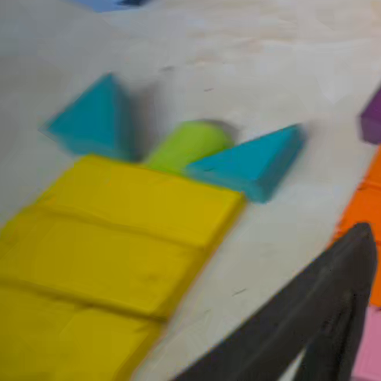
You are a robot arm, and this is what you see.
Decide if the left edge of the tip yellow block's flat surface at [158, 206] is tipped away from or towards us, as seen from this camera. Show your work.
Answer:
Normal (right, down, forward): [-0.33, -0.43, -0.84]
Result: Away from us.
